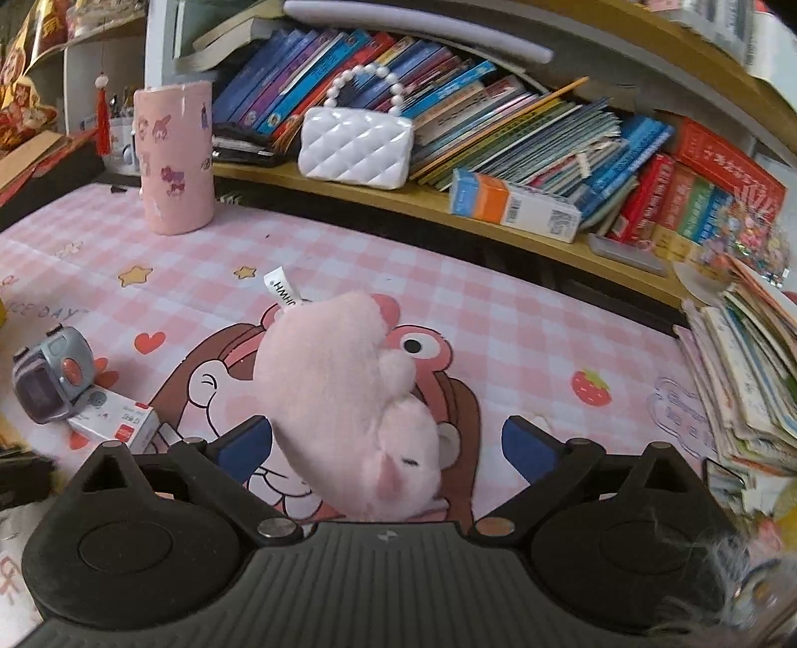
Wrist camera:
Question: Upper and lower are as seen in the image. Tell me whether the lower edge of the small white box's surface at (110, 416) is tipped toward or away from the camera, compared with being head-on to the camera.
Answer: Toward

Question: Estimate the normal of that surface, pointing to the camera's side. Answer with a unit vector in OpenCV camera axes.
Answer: [0.17, -0.76, -0.63]

